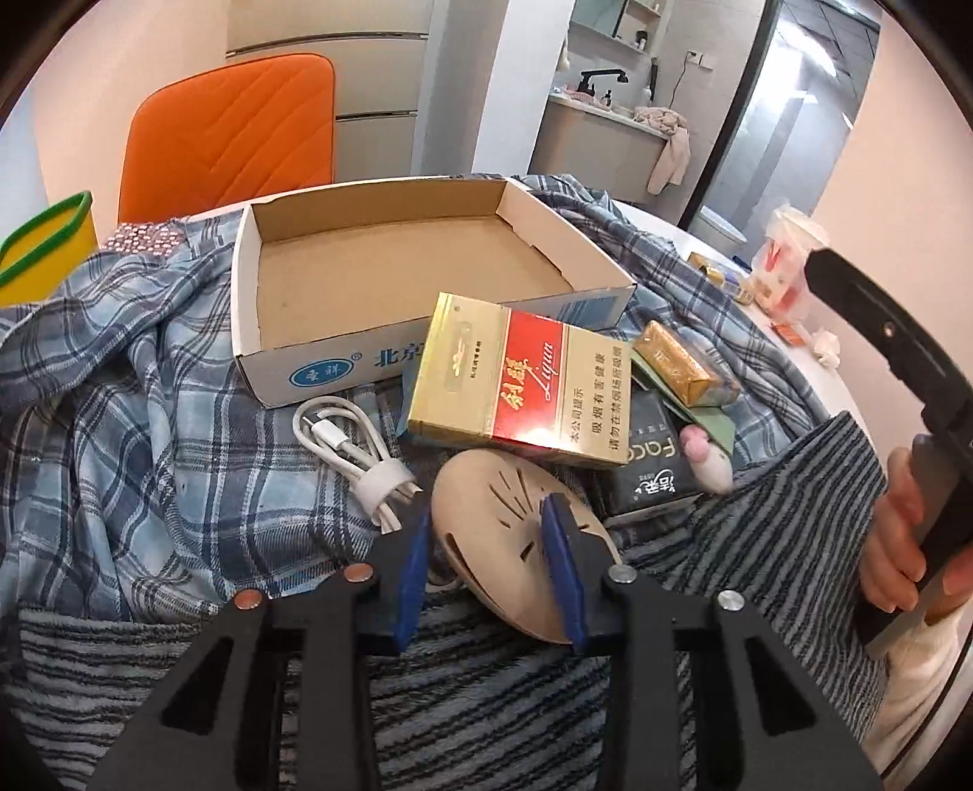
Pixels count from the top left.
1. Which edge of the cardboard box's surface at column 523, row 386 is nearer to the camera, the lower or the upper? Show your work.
Normal (right, down, forward): x=0.19, y=-0.35, z=-0.92
Result: the lower edge
